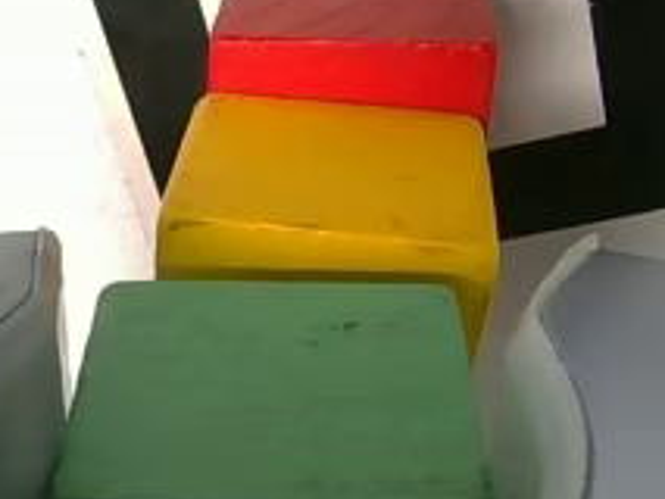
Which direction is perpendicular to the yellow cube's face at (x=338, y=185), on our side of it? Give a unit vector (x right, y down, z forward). [0.08, -0.84, -0.54]
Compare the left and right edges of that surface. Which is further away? Right
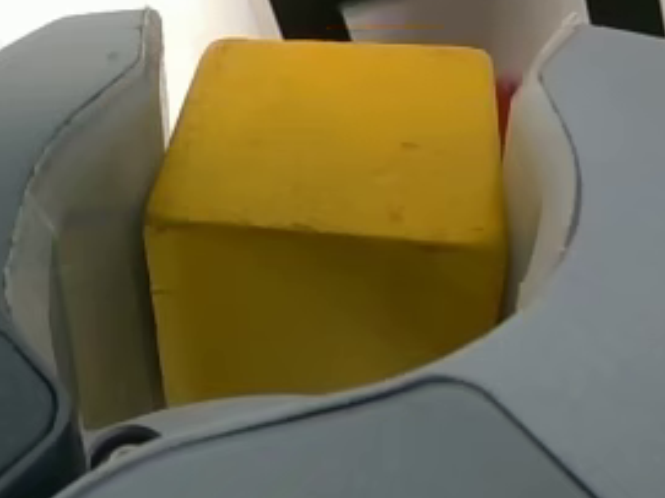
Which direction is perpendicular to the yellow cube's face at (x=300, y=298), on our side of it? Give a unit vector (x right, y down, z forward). [-0.08, 0.61, -0.79]
